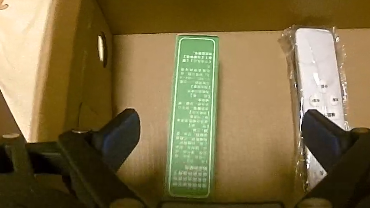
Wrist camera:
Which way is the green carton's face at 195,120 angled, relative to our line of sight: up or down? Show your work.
Normal (right, down, forward): (-0.03, -0.25, -0.97)
Result: Up

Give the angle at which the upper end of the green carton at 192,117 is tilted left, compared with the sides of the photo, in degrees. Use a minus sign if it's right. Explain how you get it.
Ends: upper 199,34; lower 186,199
Result: -4

